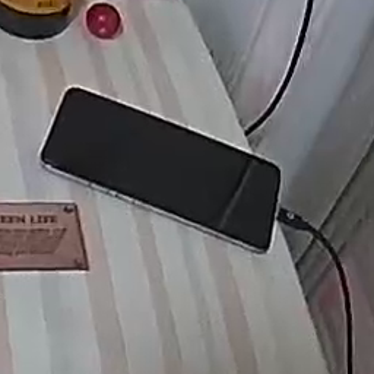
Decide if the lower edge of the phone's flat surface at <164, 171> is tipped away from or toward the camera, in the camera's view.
toward the camera

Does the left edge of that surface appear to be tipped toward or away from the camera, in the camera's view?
toward the camera

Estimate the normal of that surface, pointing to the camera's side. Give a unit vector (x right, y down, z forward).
(0.30, -0.61, -0.73)

